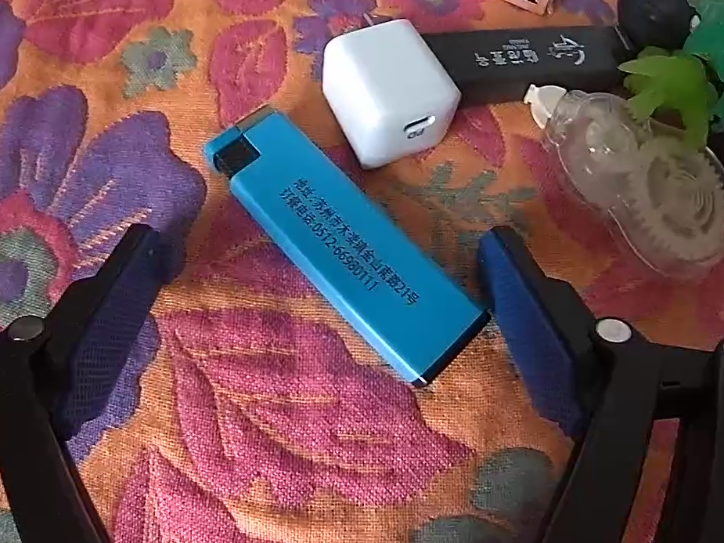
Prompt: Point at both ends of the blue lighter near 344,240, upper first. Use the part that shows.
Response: 238,115 and 454,361

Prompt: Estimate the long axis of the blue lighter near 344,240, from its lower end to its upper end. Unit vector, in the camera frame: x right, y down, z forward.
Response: (-0.65, -0.75, 0.16)

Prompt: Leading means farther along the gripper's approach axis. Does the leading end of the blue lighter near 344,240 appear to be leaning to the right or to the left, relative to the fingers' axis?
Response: Left.

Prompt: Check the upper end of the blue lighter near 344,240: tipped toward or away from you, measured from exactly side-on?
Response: Away.

